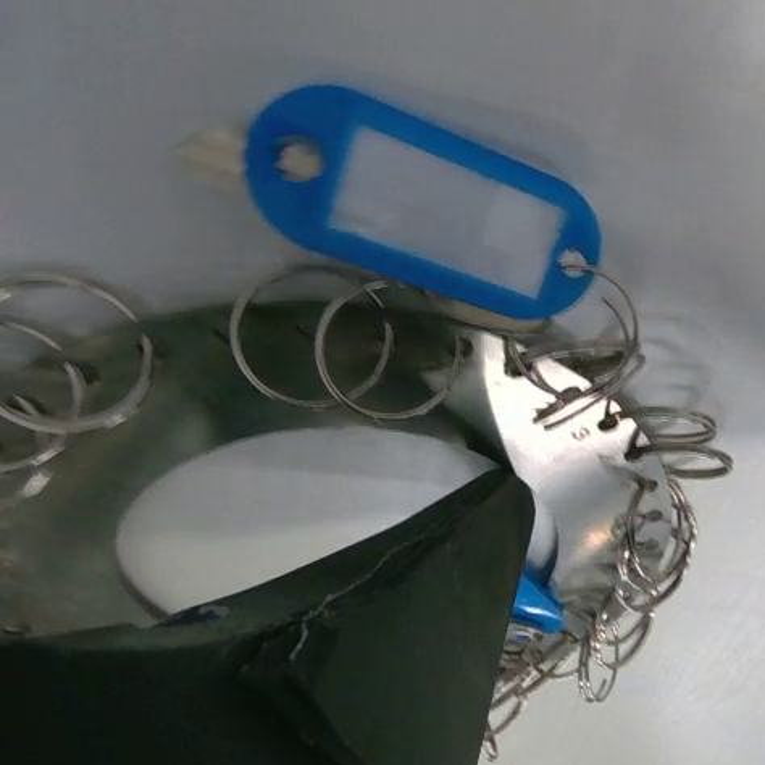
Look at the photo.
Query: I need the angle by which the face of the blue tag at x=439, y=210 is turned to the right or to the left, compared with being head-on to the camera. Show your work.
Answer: Normal (right, down, forward): x=-0.04, y=0.53, z=-0.85
Result: 0 deg.
